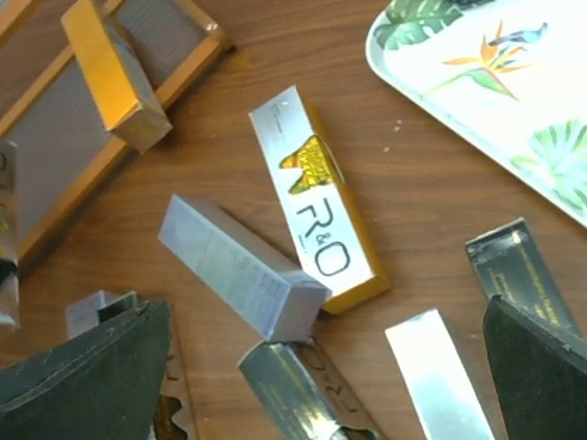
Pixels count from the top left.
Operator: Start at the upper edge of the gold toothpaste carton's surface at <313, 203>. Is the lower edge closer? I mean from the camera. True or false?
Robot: True.
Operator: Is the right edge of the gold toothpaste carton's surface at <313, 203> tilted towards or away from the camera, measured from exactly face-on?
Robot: Towards.
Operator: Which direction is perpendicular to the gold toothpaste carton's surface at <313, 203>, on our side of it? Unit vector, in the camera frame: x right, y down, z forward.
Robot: x=-0.43, y=-0.34, z=-0.84
